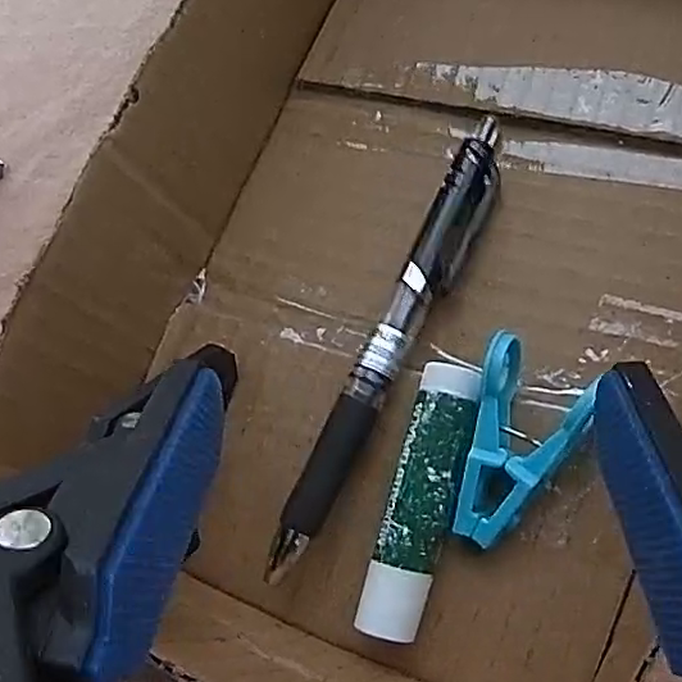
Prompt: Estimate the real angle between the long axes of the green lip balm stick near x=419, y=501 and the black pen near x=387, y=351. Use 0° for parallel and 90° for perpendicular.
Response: 12 deg

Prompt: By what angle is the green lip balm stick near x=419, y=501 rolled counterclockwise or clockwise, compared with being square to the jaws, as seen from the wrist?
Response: 18 deg clockwise

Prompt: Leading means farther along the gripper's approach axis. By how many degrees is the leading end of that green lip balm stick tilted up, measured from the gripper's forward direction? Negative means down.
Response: 52

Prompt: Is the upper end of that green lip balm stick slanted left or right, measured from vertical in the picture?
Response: Right

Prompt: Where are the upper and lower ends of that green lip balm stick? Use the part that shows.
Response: x=455, y=360 and x=380, y=641

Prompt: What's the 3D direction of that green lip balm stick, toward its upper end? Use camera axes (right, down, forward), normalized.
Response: [0.27, -0.95, 0.16]

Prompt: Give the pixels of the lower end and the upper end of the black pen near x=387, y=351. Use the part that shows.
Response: x=273, y=574 and x=497, y=124

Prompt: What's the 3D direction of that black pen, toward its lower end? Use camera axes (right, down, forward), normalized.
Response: [-0.45, 0.86, -0.23]

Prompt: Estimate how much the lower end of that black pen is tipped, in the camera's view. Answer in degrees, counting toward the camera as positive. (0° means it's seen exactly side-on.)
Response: 15

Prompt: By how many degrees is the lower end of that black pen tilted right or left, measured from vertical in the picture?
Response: 26 deg left

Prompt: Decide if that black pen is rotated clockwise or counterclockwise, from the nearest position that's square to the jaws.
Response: Clockwise

